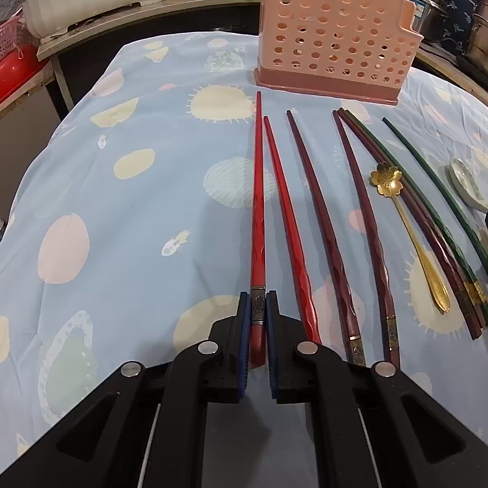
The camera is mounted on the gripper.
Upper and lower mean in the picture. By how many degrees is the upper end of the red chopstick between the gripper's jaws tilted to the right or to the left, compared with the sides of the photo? 0°
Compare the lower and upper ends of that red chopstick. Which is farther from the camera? Upper
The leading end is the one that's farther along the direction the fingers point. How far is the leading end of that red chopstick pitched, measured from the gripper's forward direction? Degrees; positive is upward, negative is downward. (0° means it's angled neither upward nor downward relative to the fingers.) 43
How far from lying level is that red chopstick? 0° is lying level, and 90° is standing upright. 2°
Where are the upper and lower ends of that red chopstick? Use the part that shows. 258,91 and 257,366
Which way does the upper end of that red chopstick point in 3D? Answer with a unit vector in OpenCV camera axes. (0.03, -0.87, 0.49)
